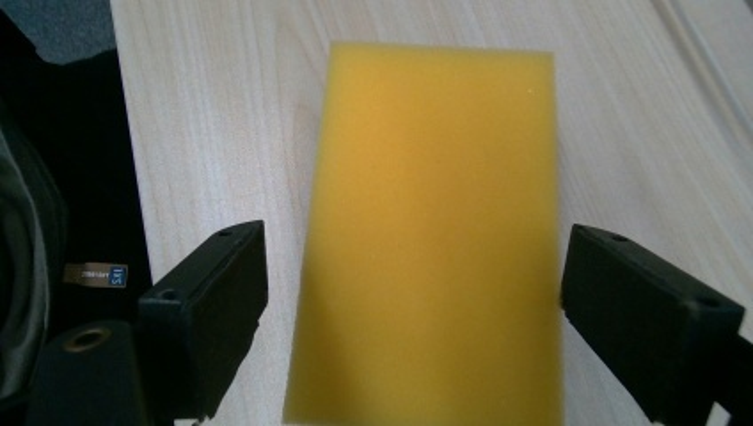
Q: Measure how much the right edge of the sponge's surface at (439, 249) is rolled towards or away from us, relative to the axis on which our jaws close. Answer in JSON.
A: {"direction": "towards", "degrees": 2}
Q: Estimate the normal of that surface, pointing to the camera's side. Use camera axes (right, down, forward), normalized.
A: [-0.03, -0.21, -0.98]
